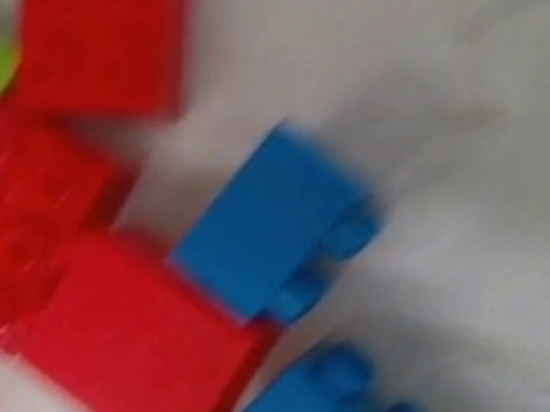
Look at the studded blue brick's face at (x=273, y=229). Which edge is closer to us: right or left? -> right
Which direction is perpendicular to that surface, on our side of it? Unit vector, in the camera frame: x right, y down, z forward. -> x=-0.18, y=-0.02, z=-0.98
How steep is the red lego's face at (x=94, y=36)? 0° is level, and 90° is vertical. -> 2°
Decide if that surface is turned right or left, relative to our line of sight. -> left
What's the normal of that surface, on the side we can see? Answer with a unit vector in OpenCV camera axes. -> x=-0.21, y=-0.04, z=-0.98
